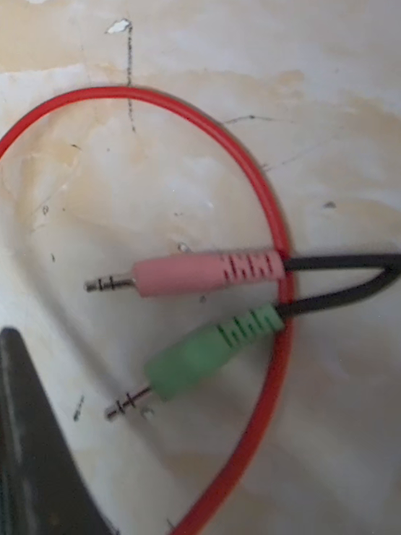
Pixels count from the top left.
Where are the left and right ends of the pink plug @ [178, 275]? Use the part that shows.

[85, 285] and [283, 264]

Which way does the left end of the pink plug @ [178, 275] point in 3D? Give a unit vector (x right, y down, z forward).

x=-0.98, y=0.18, z=0.02

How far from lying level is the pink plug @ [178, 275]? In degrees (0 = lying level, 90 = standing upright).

3 degrees.

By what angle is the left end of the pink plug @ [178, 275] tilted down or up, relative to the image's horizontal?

Down by 6 degrees.

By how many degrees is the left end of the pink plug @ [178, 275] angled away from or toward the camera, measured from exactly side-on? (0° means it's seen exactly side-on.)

Away from the camera by 4 degrees.

